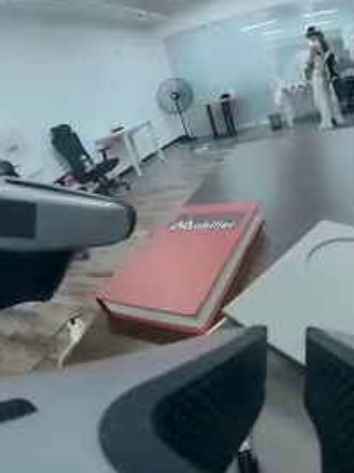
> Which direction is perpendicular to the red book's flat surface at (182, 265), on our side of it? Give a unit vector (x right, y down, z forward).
(-0.36, -0.81, -0.46)
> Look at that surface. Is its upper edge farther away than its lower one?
yes
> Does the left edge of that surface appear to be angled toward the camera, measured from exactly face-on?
no
